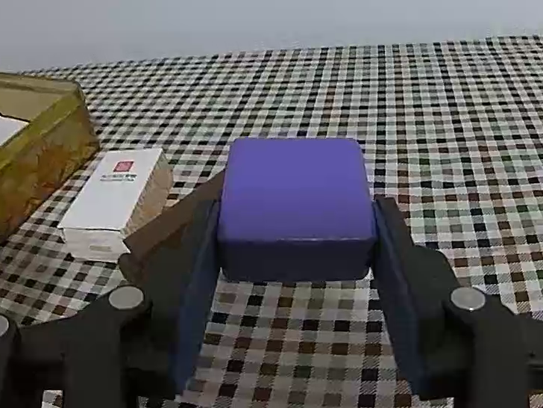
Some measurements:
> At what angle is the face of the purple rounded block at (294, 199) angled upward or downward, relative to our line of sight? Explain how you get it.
Normal (right, down, forward): x=-0.05, y=-0.60, z=-0.80
Result: up by 37°
